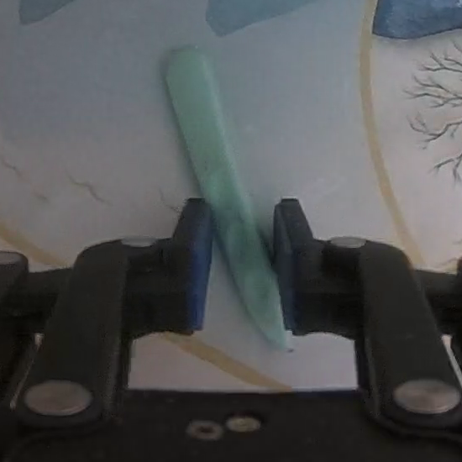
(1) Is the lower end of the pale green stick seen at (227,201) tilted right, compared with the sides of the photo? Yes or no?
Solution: Yes
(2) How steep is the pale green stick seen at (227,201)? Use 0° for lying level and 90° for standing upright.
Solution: 1 deg
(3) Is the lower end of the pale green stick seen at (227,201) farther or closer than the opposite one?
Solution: Closer
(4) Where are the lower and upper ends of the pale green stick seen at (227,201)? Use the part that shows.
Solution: (277,351) and (178,48)
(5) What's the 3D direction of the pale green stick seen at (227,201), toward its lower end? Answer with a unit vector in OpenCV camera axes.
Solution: (0.30, 0.92, -0.25)
